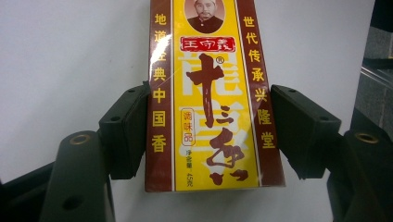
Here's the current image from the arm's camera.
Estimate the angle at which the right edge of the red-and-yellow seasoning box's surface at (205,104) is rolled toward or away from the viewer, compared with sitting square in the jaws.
5° away
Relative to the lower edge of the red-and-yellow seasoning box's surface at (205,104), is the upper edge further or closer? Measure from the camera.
Further
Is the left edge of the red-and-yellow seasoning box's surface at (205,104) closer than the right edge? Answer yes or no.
Yes
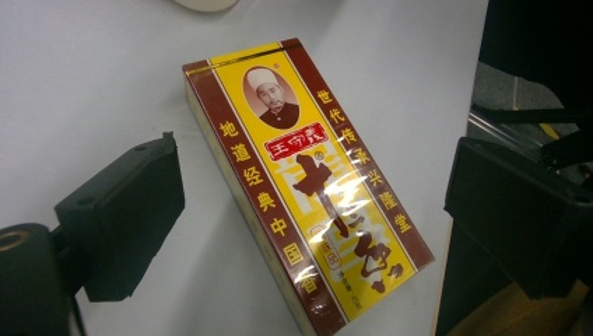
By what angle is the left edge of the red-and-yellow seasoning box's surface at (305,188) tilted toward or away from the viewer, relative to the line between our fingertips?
15° toward
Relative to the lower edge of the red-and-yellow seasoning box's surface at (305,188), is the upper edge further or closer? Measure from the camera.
Further
